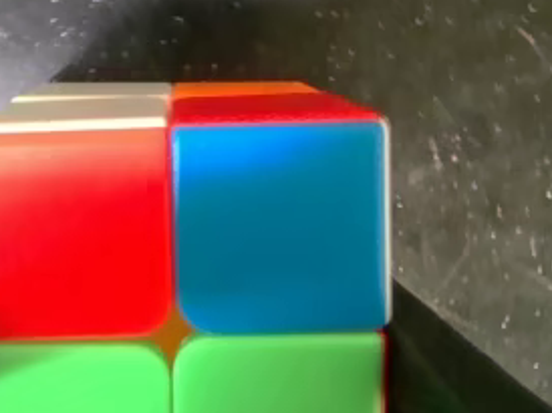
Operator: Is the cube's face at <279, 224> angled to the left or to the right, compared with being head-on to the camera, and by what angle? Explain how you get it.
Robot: Normal (right, down, forward): [0.17, 0.21, -0.96]
Result: 10 degrees right
